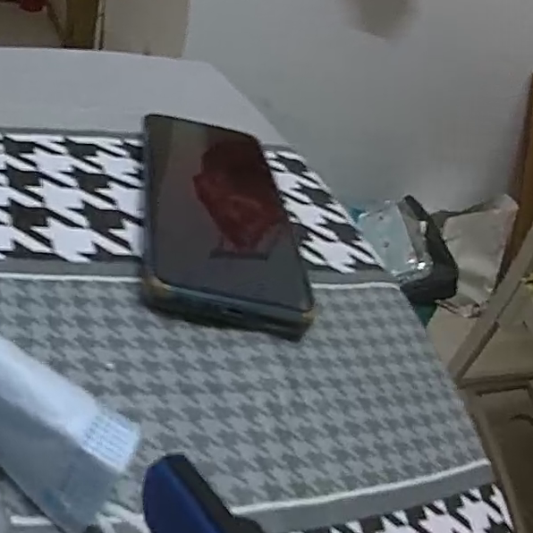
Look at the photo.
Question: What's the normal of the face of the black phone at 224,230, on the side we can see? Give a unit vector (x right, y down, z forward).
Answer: (0.34, -0.75, -0.56)

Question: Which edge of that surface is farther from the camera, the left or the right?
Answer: right

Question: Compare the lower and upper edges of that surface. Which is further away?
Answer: upper

